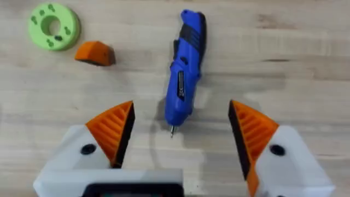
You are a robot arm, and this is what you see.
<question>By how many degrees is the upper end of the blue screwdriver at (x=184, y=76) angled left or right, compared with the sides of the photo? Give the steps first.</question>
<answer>Ends: upper (x=197, y=11); lower (x=171, y=137)
Result: Right by 12 deg.</answer>
